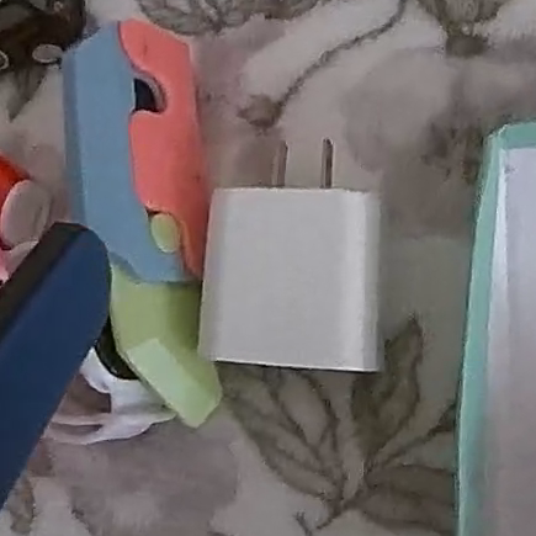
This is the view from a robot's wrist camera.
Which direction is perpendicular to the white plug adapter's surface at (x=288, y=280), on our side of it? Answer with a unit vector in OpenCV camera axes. (-0.28, -0.14, -0.95)
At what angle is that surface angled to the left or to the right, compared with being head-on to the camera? 15° left
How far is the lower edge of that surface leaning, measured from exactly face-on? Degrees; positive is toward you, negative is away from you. 8
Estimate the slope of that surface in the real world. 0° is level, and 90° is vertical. 2°
